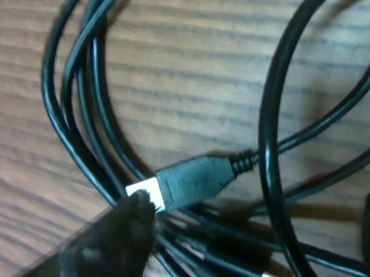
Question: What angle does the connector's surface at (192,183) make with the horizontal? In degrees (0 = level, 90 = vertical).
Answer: 19 deg.

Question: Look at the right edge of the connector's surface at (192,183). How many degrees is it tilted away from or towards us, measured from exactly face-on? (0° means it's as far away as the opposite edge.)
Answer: Towards us by 2 deg.

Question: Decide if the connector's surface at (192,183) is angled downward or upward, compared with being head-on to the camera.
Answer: Downward.

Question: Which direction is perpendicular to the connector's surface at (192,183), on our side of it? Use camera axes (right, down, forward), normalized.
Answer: x=-0.06, y=0.12, z=-0.99

